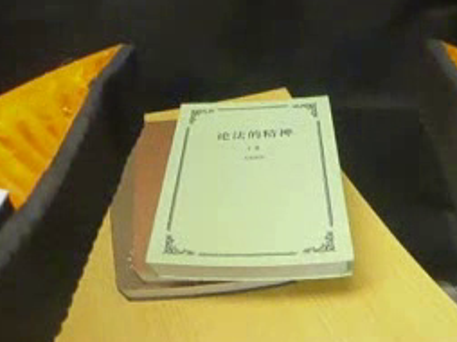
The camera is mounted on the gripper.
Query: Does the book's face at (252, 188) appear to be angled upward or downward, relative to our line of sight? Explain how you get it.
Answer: Normal (right, down, forward): (-0.16, -0.62, -0.77)
Result: up
